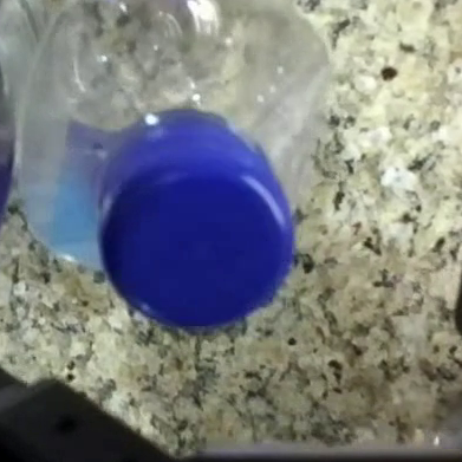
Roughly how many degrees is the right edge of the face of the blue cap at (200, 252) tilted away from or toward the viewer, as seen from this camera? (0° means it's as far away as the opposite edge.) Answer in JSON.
{"direction": "away", "degrees": 7}
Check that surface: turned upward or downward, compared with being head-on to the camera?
Down.
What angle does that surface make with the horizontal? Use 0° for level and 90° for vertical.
2°.
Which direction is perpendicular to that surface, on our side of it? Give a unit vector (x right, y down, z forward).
x=0.14, y=0.37, z=-0.92
